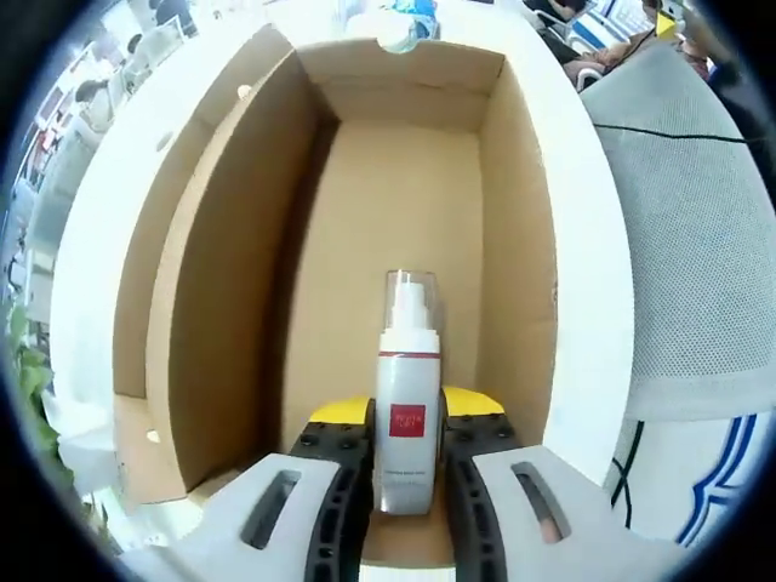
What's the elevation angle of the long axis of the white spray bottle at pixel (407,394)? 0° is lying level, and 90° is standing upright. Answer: 12°
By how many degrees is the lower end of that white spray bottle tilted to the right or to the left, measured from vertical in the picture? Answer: Left by 2°
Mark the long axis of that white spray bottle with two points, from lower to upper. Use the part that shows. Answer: (402,514) and (411,271)
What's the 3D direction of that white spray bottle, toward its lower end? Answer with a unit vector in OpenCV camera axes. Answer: x=-0.06, y=0.93, z=-0.37
